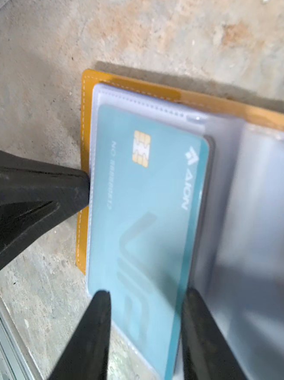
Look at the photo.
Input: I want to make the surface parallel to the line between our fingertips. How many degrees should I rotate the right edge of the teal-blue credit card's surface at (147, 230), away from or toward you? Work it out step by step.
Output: Normal (right, down, forward): x=-0.71, y=0.21, z=-0.67
Line between the fingertips: x=1.00, y=0.00, z=0.01
Result: Turn it away from me by 46°.
